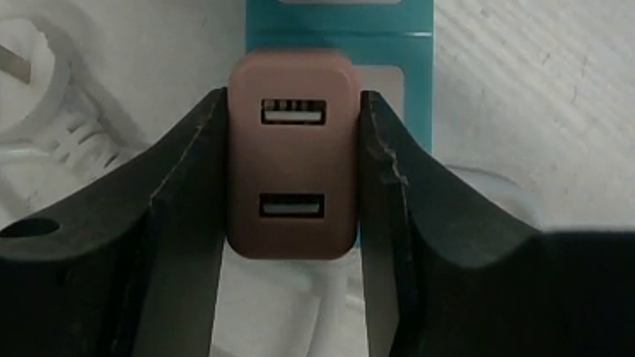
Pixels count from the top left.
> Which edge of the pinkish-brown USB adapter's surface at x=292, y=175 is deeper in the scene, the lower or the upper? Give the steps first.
Normal (right, down, forward): (-0.02, 0.28, -0.96)
Result: lower
